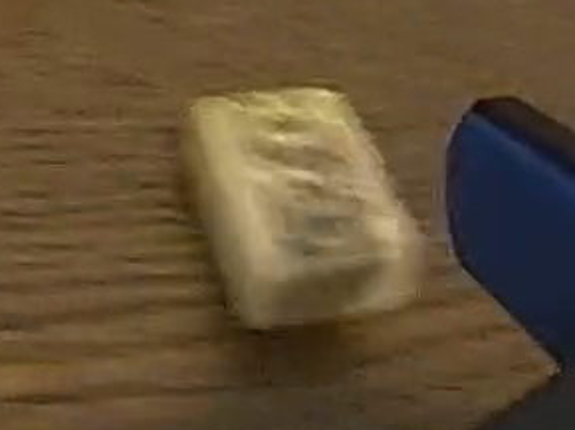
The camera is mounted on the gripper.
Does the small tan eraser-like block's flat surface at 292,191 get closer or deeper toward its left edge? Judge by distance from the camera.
closer
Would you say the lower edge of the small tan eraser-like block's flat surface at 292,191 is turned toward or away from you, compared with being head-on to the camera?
toward me
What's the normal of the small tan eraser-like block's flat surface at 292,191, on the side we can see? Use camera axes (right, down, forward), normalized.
[0.15, -0.66, -0.73]
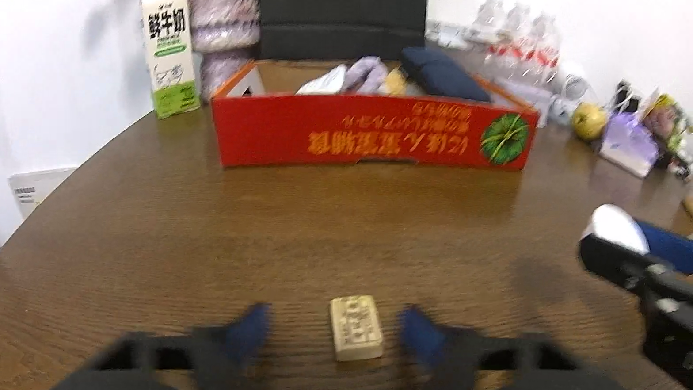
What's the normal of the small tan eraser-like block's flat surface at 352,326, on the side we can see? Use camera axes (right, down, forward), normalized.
[-0.03, -0.87, -0.50]
